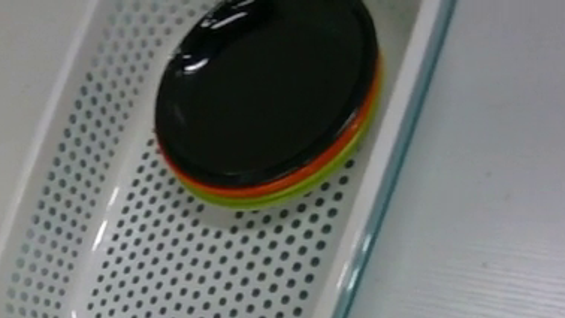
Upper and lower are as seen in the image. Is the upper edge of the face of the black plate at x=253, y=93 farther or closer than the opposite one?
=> farther
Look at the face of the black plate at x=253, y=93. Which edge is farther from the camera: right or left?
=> the left edge
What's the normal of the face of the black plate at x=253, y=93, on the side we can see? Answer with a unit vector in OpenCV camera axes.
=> (-0.24, -0.48, -0.85)
